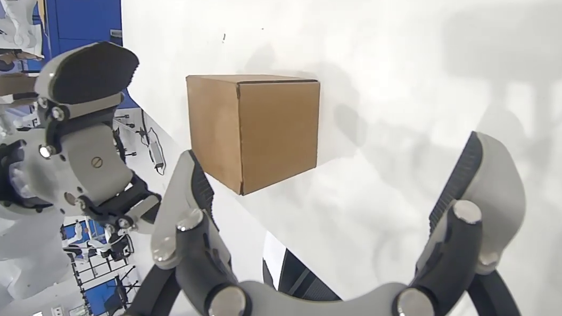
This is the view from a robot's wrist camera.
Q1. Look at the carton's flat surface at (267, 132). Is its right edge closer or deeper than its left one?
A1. Deeper

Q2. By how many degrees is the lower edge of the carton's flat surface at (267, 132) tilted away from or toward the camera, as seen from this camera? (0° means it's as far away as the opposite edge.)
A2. Away from the camera by 16 degrees

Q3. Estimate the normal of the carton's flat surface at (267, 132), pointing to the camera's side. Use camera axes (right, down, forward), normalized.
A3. (0.64, 0.29, -0.71)

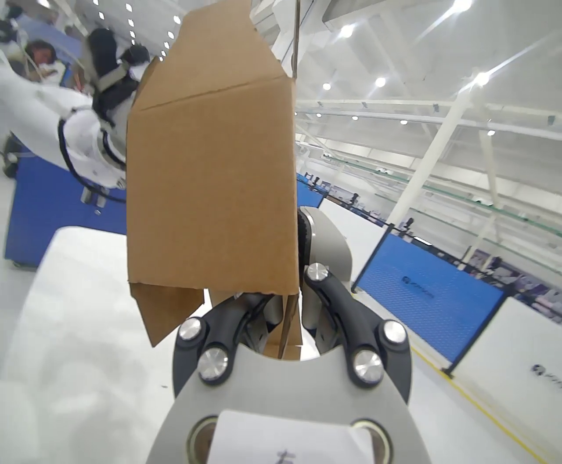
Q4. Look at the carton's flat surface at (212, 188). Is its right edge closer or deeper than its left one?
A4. Closer

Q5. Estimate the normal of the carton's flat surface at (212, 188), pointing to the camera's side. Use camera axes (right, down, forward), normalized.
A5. (-0.19, 0.08, -0.98)

